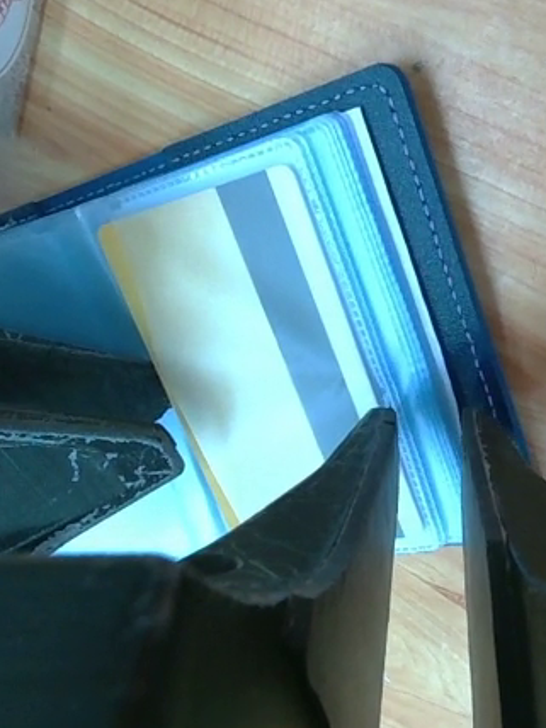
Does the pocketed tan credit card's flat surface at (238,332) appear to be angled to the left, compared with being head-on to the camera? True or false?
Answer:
True
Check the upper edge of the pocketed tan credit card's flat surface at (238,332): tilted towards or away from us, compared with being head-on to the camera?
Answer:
Towards us
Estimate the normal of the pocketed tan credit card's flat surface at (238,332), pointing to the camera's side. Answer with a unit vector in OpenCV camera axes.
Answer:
[-0.52, 0.37, -0.77]
